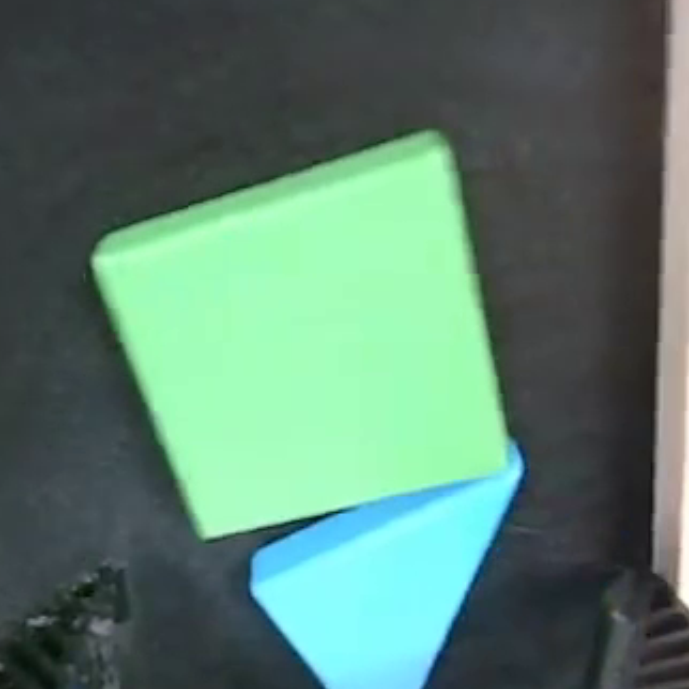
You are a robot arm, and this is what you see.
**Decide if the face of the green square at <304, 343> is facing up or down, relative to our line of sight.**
down

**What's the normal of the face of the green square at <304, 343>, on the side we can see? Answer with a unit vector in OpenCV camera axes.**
(0.03, 0.40, -0.92)

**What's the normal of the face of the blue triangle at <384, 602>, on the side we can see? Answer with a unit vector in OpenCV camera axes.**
(0.06, 0.43, -0.90)

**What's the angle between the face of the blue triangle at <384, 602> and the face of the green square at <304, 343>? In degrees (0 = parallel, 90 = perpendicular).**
3°

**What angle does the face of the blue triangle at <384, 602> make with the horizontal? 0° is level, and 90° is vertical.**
3°

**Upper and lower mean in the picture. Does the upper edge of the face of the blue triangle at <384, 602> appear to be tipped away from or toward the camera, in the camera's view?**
toward

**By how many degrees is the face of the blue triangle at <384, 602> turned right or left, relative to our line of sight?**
right by 6°

